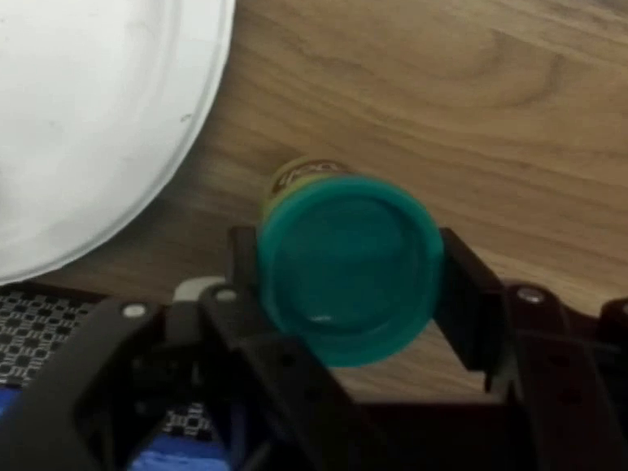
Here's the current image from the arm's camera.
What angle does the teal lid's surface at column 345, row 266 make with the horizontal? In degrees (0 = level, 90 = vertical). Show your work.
Normal (right, down, forward): [0.15, 0.14, -0.98]
Up: [0.14, 0.43, -0.89]
Result: 17 degrees
